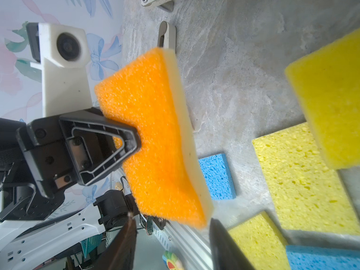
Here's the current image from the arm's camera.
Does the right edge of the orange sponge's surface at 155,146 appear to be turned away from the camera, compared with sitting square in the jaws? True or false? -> false
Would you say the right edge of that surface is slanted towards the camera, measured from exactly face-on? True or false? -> true
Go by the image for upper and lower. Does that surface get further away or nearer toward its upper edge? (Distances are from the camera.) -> nearer
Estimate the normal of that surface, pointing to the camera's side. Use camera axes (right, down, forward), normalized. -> (-0.45, 0.28, -0.85)
